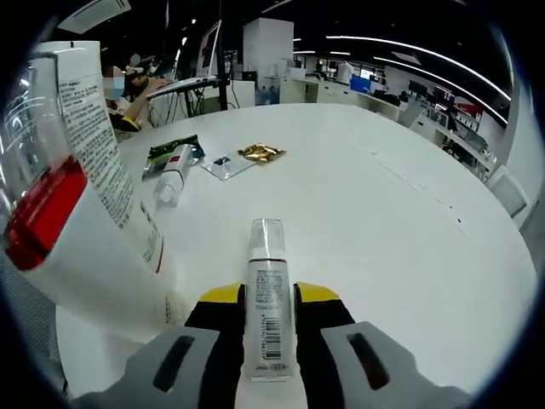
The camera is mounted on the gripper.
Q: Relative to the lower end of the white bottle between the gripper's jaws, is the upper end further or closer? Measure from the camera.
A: further
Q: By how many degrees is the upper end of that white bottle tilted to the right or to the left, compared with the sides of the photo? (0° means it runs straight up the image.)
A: 2 degrees left
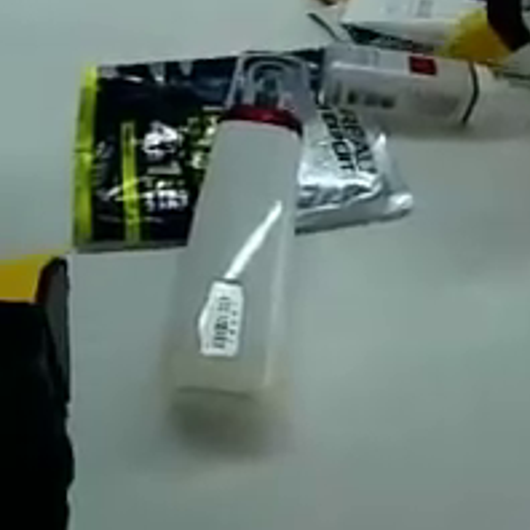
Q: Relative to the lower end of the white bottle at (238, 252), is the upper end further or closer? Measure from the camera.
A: further
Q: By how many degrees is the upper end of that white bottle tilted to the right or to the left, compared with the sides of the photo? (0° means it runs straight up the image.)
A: 9 degrees right
